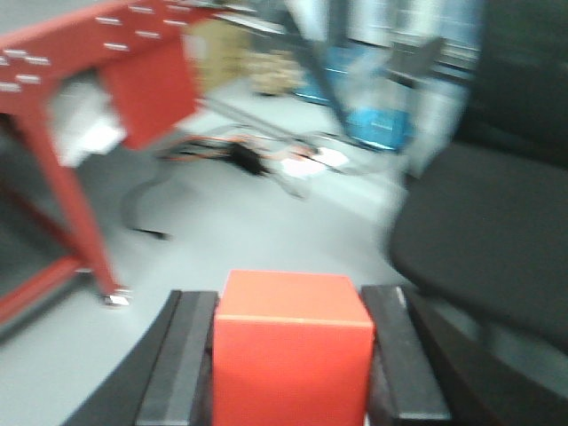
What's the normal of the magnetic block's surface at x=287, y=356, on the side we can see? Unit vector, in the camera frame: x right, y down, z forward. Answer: (0.02, 0.24, -0.97)
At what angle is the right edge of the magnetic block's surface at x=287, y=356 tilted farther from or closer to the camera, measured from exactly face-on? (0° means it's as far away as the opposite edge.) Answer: Farther by 2 degrees
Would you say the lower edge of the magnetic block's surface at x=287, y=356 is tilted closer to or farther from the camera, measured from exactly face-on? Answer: Farther
